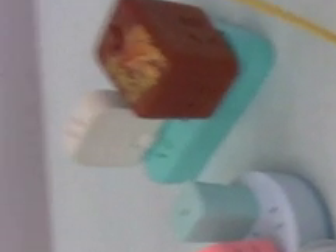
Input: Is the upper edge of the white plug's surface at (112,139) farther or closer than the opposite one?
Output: closer
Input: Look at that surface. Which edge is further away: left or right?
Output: right
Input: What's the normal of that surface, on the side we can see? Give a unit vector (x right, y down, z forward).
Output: [0.37, 0.73, -0.57]
